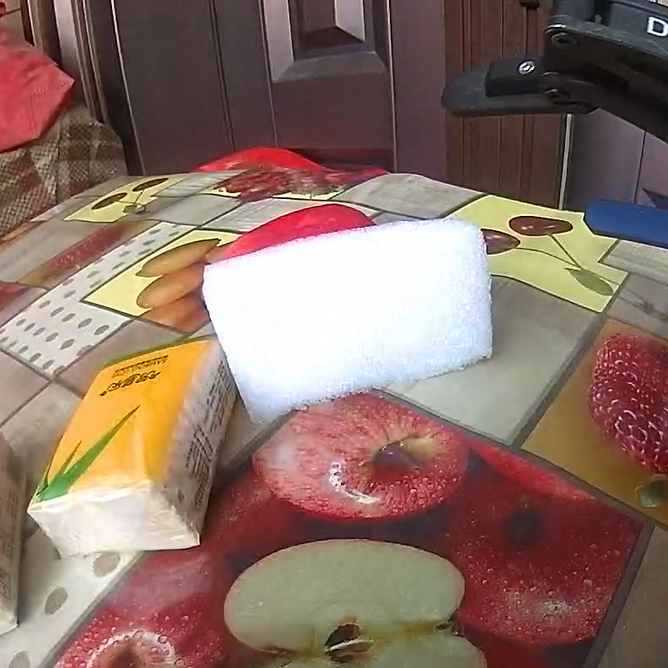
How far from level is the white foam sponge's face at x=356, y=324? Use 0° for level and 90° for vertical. 80 degrees
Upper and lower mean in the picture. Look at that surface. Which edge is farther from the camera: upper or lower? Lower
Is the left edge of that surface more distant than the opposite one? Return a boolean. False
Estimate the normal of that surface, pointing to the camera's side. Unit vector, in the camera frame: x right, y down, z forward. (0.15, 0.36, -0.92)
